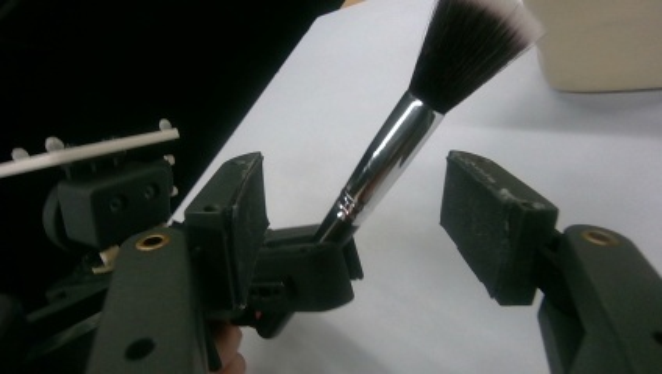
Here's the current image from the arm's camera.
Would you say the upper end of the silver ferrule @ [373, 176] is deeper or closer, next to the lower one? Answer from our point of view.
closer

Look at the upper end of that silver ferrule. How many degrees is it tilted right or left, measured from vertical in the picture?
right by 34 degrees

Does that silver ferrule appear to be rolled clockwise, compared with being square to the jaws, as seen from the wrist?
yes

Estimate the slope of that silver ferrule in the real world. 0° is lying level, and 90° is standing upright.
24 degrees

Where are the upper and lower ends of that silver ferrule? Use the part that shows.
[423, 103] and [325, 246]

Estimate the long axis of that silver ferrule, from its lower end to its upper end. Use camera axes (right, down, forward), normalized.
(0.48, -0.76, -0.44)

